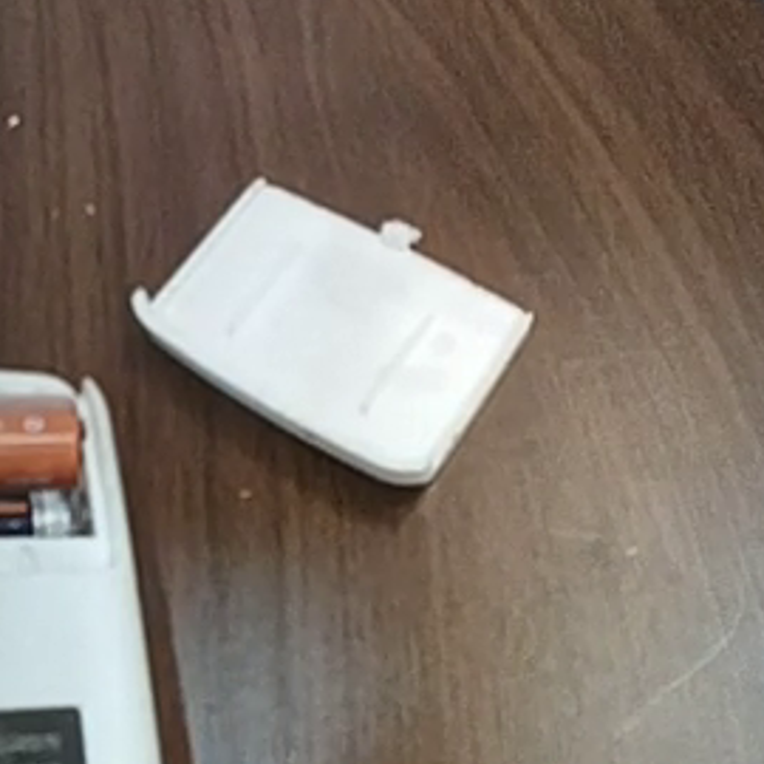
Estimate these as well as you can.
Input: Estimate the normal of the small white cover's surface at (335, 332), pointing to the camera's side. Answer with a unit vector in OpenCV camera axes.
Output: x=0.04, y=-0.54, z=-0.84
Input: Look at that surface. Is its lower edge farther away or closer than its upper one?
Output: Closer.
